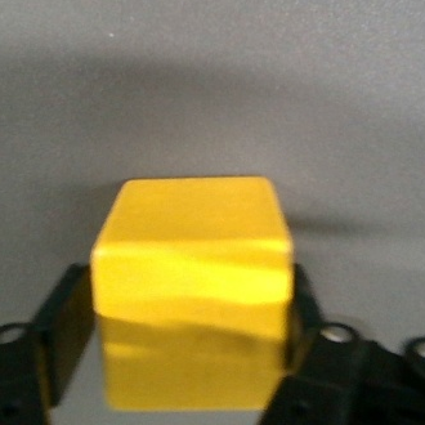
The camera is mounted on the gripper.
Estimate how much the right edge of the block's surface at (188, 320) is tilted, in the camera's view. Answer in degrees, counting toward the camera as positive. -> 3
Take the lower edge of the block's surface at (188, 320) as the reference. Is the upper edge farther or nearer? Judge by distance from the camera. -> nearer
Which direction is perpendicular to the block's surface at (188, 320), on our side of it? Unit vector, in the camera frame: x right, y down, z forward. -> (-0.01, 0.37, -0.93)
